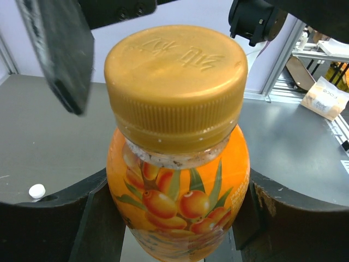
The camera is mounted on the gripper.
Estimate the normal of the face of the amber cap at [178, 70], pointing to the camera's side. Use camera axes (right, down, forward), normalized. (0.00, -0.61, -0.79)
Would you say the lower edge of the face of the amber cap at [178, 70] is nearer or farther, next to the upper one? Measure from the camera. nearer
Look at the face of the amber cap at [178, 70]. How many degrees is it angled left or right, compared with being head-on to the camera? 1 deg right
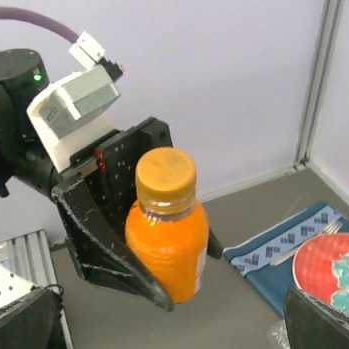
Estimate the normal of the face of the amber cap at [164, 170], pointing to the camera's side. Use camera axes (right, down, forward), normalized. (-0.02, -0.66, -0.75)
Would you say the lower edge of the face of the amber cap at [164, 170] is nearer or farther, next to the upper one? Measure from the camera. nearer
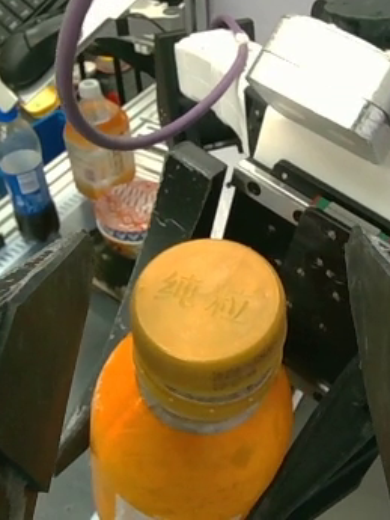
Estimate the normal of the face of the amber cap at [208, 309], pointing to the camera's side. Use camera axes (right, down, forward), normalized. (-0.03, -0.64, -0.77)
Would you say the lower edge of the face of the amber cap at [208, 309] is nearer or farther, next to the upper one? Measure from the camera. nearer
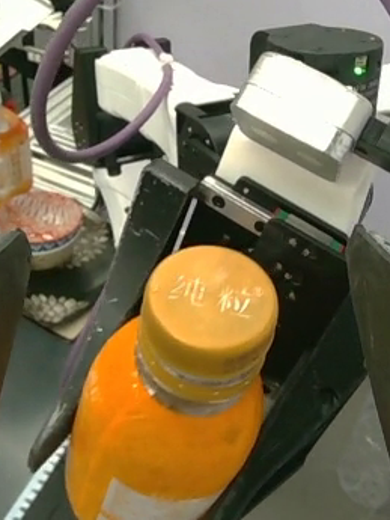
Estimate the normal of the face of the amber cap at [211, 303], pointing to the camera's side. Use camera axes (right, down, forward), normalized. (0.13, -0.65, -0.75)
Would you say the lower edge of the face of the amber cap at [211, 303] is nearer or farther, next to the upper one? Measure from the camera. nearer
